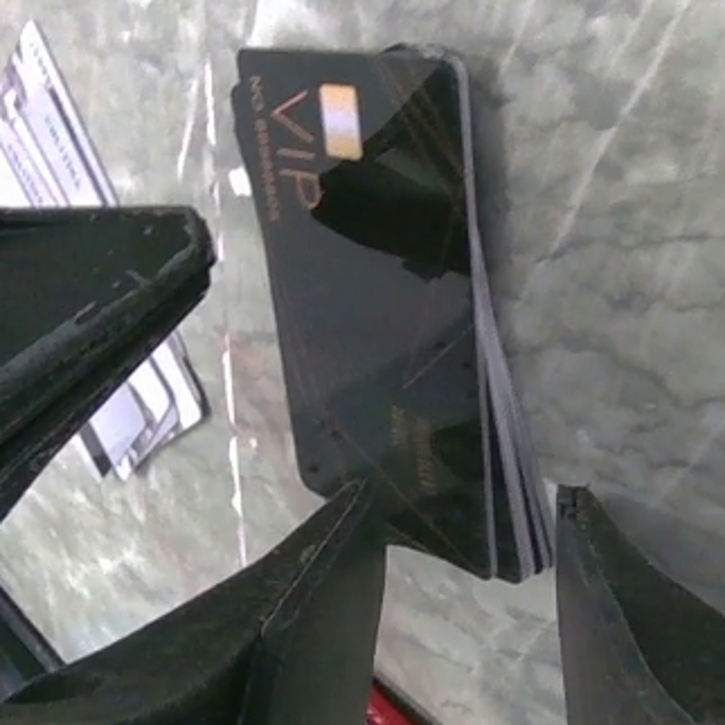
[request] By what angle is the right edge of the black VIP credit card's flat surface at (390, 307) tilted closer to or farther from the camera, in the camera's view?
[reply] closer by 49°
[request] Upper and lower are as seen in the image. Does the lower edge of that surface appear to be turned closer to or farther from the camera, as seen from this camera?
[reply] farther
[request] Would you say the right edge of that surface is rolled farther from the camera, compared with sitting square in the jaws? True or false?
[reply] false
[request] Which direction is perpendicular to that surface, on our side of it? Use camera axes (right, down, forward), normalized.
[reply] [-0.74, 0.35, -0.58]
